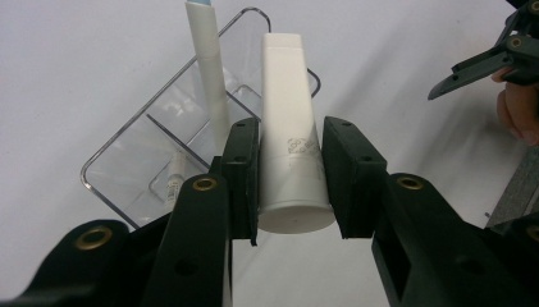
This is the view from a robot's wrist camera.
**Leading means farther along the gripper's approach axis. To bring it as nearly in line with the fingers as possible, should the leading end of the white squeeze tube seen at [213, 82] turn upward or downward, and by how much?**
turn it 53° upward

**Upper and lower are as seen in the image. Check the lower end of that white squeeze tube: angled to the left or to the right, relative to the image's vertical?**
to the right

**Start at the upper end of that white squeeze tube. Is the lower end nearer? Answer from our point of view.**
nope

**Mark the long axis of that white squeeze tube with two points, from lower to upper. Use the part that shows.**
[227, 154] and [197, 0]

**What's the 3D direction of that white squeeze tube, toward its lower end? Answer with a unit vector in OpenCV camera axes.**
x=-0.01, y=0.59, z=0.81

